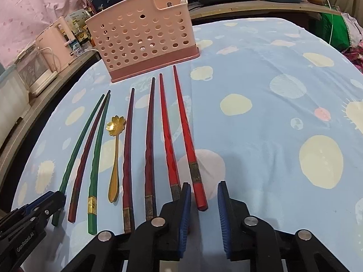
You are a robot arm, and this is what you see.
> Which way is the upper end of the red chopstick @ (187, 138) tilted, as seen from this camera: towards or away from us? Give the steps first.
Ends: upper (174, 65); lower (203, 211)
Axis, lower to upper (right, down, forward): [-0.12, -0.71, 0.69]
Result: Away.
